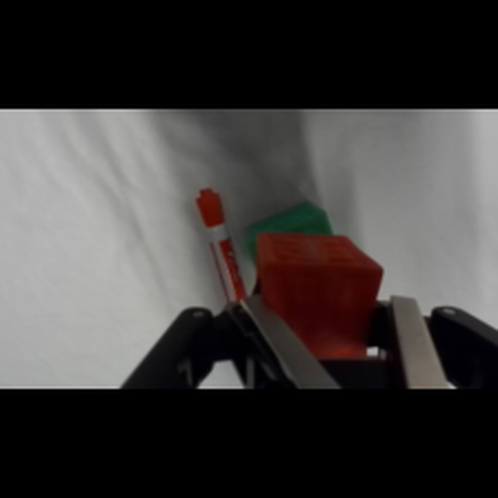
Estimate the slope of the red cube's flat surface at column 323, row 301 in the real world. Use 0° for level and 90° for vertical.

4 deg

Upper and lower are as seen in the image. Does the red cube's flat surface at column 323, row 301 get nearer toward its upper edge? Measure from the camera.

Yes

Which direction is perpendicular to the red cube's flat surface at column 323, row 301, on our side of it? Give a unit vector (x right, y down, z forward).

(0.05, 0.26, -0.96)

